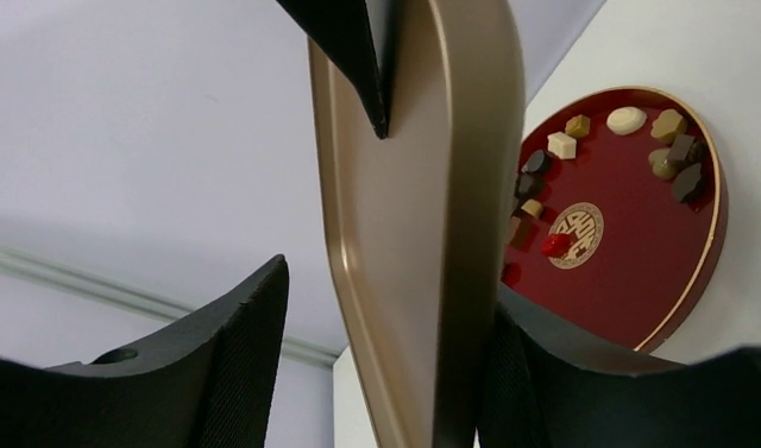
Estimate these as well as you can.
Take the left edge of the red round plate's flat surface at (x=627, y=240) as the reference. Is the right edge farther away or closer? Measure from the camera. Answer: closer
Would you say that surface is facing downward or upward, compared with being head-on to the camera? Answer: up
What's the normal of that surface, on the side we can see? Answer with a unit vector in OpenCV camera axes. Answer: [-0.86, -0.36, -0.35]
